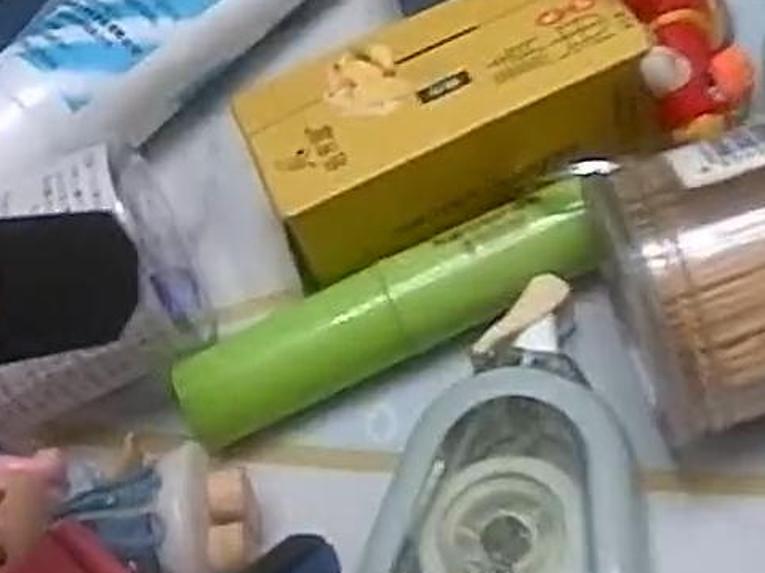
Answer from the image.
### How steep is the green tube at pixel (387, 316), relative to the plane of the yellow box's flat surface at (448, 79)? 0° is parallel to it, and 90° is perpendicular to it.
4°

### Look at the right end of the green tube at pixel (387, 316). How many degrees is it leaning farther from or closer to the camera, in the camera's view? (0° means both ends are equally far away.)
4° closer

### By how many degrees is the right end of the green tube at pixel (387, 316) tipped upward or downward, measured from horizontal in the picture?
28° up

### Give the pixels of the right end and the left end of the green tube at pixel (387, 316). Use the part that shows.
(590, 209) and (186, 425)

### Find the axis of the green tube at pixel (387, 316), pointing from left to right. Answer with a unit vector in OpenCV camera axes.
[0.88, -0.47, -0.06]

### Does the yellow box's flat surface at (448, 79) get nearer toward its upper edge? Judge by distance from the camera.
nope

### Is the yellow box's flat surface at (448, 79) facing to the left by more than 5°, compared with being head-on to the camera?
yep

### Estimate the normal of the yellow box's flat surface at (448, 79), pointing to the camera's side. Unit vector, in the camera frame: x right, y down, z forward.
[-0.24, -0.49, -0.84]

